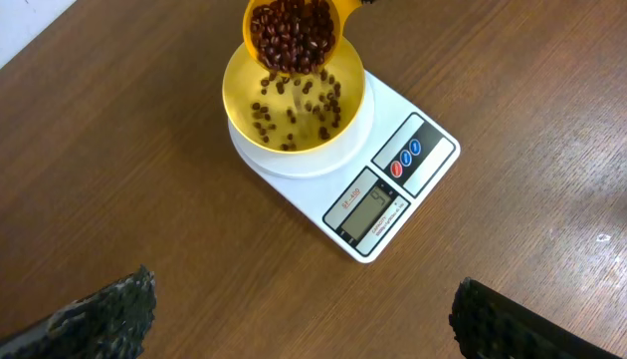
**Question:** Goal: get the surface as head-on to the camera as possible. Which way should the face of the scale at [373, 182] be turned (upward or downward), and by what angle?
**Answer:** Turn it down by 9 degrees.

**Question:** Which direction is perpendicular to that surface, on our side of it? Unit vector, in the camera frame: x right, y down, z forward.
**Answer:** (0.02, -0.16, -0.99)

